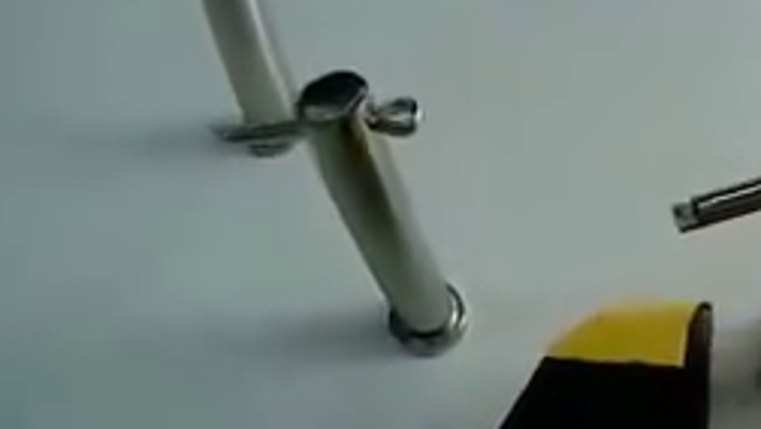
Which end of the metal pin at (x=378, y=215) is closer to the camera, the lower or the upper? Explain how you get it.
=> Ends: upper (x=329, y=74); lower (x=442, y=350)
Axis, lower to upper (right, down, forward): [-0.27, -0.66, -0.70]
Result: Upper
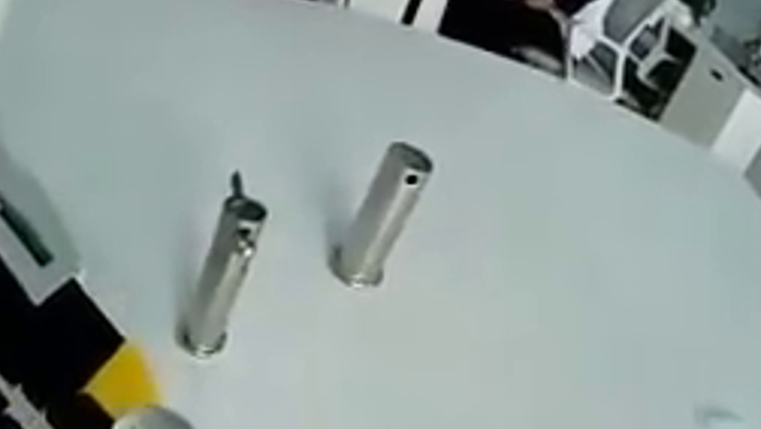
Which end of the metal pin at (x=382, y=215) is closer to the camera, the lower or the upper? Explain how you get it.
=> Ends: upper (x=415, y=148); lower (x=347, y=282)
Axis, lower to upper (right, down, forward): [0.40, -0.76, -0.50]
Result: Upper
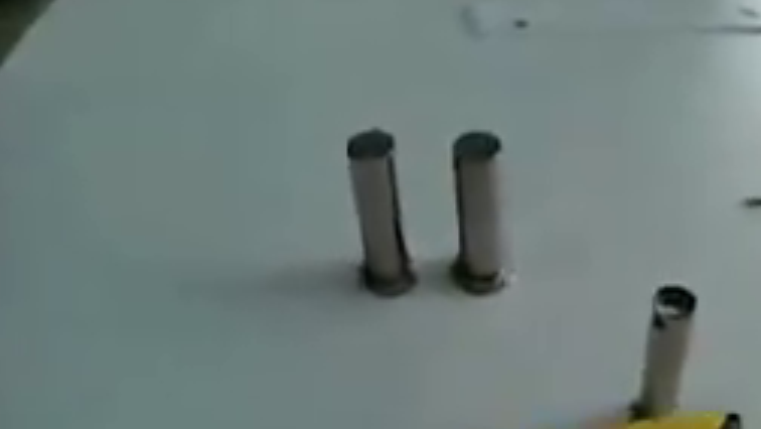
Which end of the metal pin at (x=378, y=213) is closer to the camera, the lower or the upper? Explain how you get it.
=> Ends: upper (x=368, y=131); lower (x=392, y=295)
Axis, lower to upper (right, down, forward): [-0.11, -0.79, -0.60]
Result: Upper
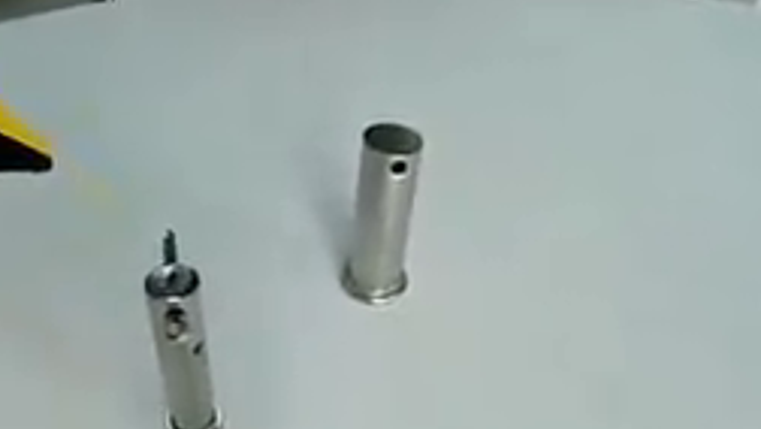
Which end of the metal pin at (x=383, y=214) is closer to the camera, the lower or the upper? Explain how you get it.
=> Ends: upper (x=393, y=124); lower (x=370, y=303)
Axis, lower to upper (right, down, forward): [0.10, -0.80, -0.59]
Result: Upper
